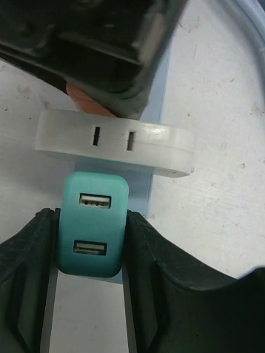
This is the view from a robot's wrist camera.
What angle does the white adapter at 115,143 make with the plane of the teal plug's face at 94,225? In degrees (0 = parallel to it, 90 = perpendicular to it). 1°.
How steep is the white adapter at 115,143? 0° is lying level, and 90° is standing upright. 15°.
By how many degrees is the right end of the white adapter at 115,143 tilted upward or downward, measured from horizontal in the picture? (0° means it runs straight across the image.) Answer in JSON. {"direction": "down", "degrees": 12}
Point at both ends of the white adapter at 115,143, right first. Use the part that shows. 193,159 and 37,127
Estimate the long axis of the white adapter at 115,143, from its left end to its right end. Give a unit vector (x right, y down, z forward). x=0.98, y=0.21, z=0.07
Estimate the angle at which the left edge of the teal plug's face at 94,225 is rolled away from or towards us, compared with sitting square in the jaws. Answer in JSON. {"direction": "away", "degrees": 1}
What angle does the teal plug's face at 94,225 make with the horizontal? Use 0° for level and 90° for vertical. 15°.
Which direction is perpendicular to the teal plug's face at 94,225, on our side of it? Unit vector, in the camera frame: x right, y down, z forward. x=0.10, y=-0.01, z=-1.00
